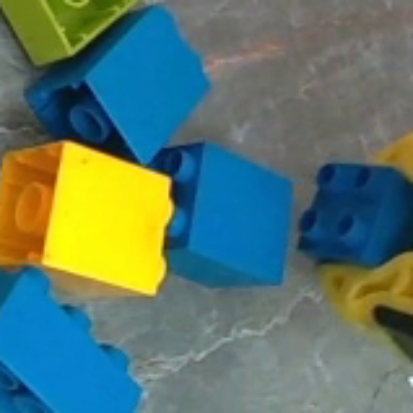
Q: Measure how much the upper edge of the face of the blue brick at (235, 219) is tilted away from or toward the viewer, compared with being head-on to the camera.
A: 5° away from the viewer
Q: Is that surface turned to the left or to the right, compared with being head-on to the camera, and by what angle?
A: 43° to the right
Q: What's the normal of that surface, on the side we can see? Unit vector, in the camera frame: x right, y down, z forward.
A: [0.66, -0.07, -0.74]
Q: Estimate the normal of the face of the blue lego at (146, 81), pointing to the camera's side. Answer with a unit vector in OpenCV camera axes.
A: [0.68, -0.08, -0.73]
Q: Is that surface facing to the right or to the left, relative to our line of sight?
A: To the right
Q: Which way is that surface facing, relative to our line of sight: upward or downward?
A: Upward
